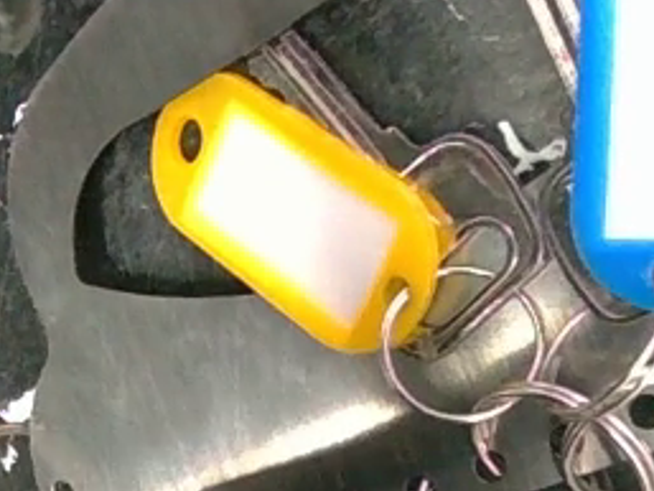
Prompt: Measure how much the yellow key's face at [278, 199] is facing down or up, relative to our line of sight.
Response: up by 12°

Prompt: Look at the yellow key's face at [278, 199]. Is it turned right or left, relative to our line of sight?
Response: left

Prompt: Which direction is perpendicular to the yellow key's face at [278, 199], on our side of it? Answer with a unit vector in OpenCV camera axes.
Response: [-0.40, -0.15, -0.90]

